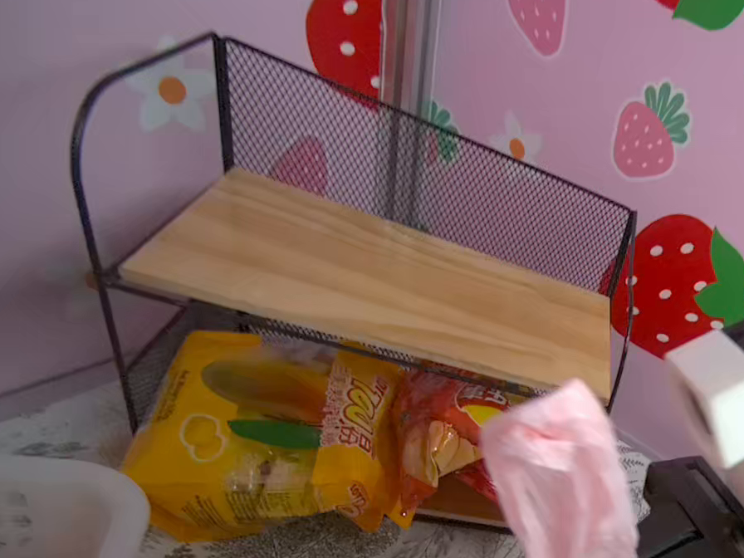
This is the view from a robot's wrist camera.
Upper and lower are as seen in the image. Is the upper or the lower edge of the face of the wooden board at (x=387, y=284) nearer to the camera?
lower

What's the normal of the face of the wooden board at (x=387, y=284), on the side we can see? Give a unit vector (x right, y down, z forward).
(0.10, -0.83, -0.54)

